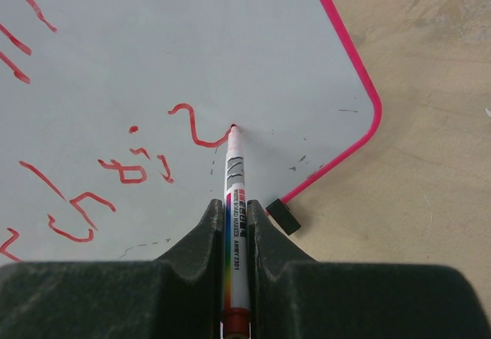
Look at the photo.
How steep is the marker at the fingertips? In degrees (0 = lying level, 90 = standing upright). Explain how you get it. Ends: upper (x=233, y=125); lower (x=236, y=338)
Axis, lower to upper (right, down, forward): [-0.04, -0.54, 0.84]
Up: [-0.43, -0.40, -0.81]
Result: 26 degrees.
